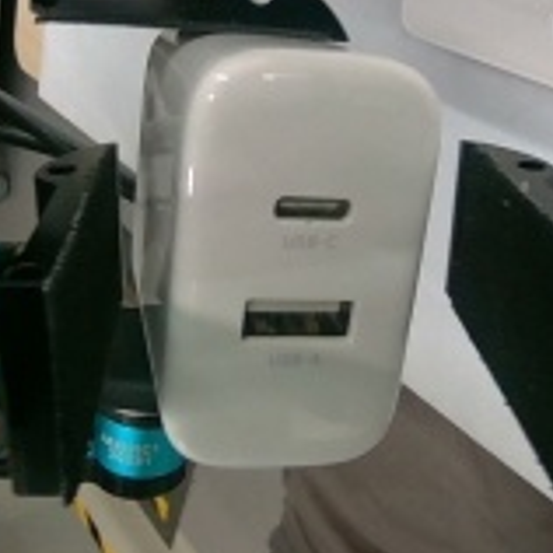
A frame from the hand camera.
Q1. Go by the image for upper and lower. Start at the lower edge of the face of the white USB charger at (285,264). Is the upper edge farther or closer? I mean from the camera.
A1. Closer.

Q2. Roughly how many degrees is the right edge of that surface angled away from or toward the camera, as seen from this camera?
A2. Away from the camera by 12 degrees.

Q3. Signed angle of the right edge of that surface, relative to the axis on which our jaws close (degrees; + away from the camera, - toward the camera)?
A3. 5

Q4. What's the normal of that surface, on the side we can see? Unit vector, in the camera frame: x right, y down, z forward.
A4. x=0.18, y=0.39, z=-0.90

